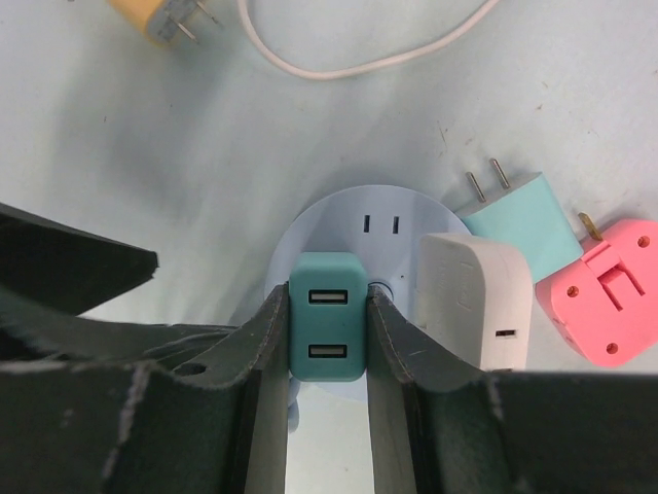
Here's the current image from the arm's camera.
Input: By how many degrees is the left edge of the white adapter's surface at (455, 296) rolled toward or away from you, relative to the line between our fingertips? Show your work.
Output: Normal (right, down, forward): (-0.98, -0.01, -0.18)
Line between the fingertips: (1.00, -0.01, -0.02)
Result: away by 79 degrees
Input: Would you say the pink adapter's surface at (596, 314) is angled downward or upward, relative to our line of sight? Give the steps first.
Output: Normal (right, down, forward): (-0.04, 0.11, -0.99)
Result: down
